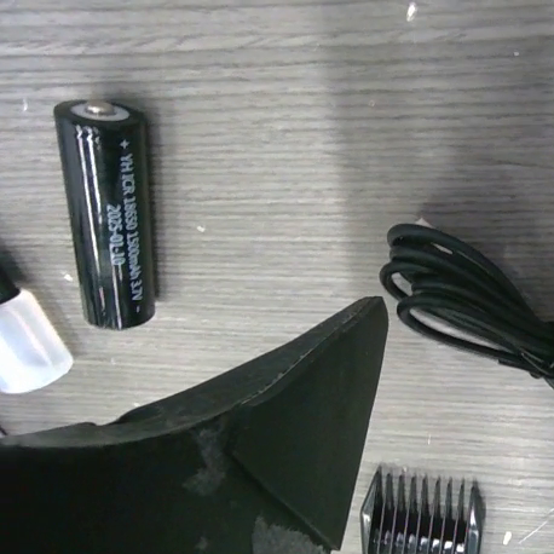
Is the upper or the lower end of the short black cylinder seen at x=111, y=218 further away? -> lower
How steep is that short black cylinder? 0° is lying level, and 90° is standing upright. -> 0 deg
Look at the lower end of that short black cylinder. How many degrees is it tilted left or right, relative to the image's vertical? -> right by 6 deg
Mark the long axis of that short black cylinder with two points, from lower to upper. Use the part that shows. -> x=122, y=328 and x=98, y=101
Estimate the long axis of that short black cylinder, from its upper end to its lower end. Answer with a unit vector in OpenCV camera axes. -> [-0.07, 0.83, 0.55]
